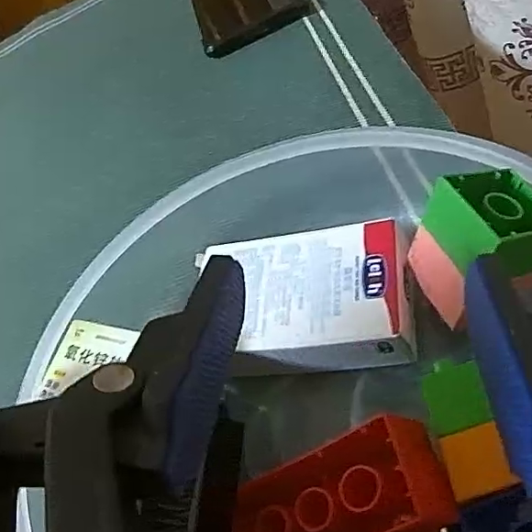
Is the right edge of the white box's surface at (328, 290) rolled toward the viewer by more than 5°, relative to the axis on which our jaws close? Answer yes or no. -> Yes.
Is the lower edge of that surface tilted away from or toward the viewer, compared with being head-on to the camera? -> Toward.
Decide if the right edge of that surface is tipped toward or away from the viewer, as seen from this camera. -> Toward.
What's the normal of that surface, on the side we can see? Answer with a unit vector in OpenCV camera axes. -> (-0.38, -0.51, -0.77)
